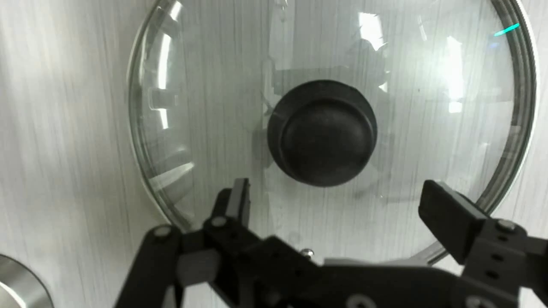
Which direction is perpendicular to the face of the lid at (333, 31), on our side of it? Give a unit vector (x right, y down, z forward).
x=-0.10, y=0.26, z=-0.96
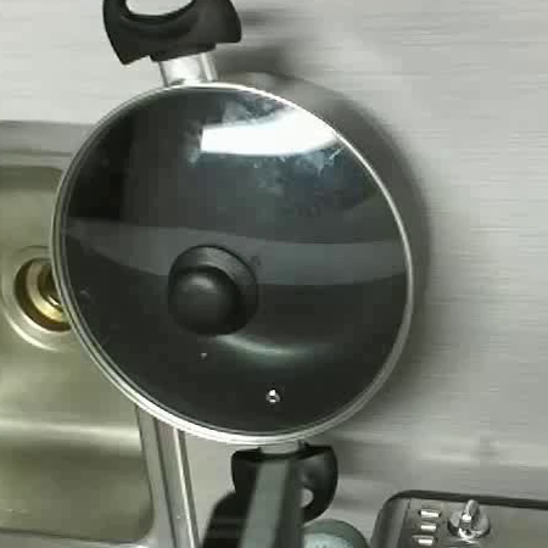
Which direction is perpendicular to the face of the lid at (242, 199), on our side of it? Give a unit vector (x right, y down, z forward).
x=-0.29, y=0.35, z=-0.89
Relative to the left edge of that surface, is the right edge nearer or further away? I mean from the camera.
nearer
